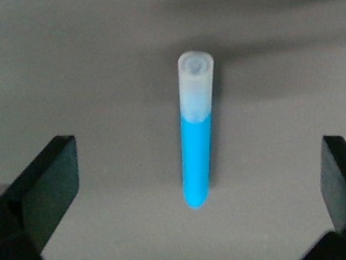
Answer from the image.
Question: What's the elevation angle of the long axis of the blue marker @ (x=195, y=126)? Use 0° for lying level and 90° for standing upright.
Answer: 2°

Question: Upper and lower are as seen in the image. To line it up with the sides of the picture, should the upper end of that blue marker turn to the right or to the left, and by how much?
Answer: Turn it 1° right

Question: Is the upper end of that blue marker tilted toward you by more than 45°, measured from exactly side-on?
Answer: Yes

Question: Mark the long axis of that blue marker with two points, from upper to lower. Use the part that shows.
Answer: (x=195, y=52) and (x=196, y=207)

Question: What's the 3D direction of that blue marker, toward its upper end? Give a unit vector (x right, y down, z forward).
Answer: (-0.05, -0.56, -0.83)

